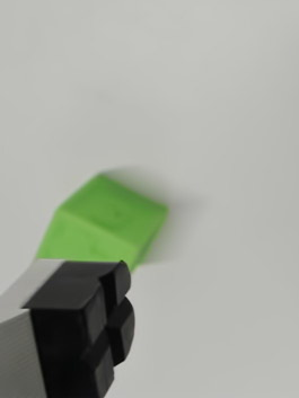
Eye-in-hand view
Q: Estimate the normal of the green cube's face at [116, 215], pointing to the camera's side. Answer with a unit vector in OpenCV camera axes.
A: (0.36, -0.76, -0.54)
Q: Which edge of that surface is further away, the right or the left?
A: Right
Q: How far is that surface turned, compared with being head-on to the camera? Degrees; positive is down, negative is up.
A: -52
